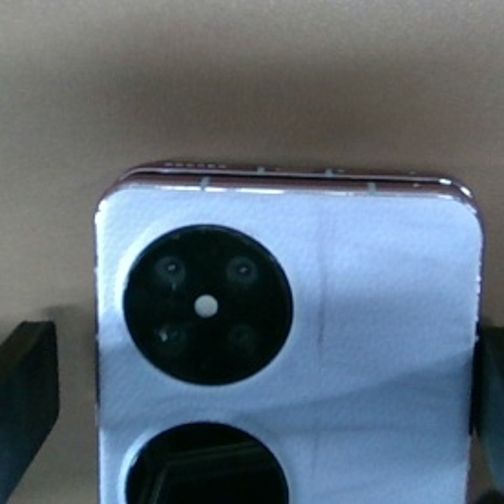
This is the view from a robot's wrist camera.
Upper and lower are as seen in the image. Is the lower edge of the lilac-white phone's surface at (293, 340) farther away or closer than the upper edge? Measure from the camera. farther away
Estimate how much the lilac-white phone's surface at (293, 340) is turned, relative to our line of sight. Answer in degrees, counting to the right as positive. -1
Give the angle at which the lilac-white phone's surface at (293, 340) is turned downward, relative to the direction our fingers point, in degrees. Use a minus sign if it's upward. 2
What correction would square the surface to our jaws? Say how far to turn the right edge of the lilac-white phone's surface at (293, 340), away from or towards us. turn it towards us by 1°
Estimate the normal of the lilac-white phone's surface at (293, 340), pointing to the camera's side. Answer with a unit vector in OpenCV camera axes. (-0.07, 0.36, -0.93)
